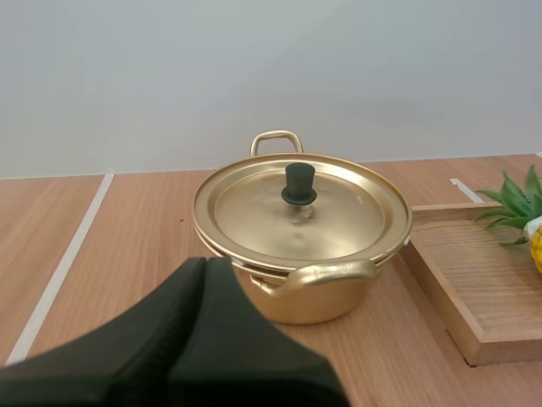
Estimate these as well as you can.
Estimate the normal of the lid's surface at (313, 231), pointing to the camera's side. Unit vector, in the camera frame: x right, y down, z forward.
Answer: x=0.02, y=-0.83, z=-0.55
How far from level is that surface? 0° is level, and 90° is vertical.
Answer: 1°
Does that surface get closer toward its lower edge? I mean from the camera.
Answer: Yes
